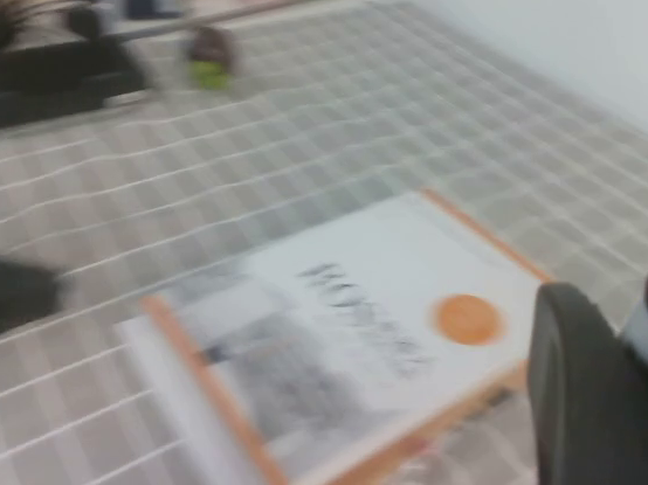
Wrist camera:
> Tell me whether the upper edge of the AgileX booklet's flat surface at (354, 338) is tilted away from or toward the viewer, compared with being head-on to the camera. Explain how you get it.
Normal (right, down, forward): x=0.03, y=-0.77, z=-0.64
Result: Away from the viewer
